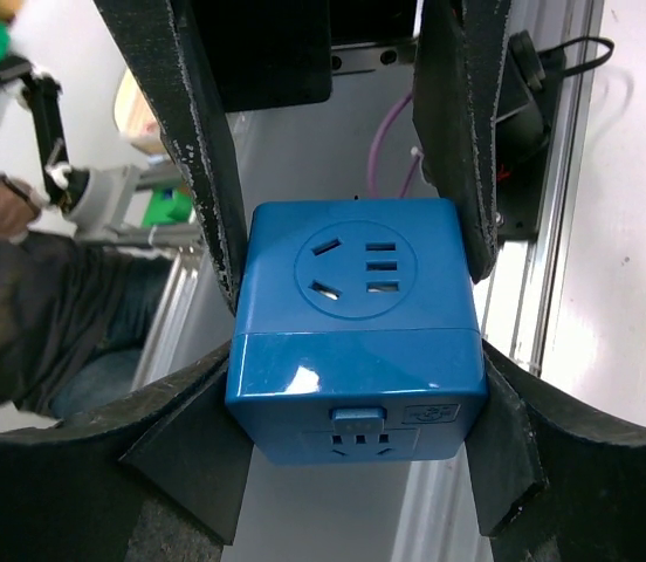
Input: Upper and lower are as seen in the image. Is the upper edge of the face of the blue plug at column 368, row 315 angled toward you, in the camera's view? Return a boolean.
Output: False
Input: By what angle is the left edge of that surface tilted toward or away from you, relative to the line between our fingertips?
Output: 0°
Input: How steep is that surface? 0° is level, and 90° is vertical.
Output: 35°
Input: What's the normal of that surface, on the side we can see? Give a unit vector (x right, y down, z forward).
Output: x=-0.10, y=-0.55, z=-0.83
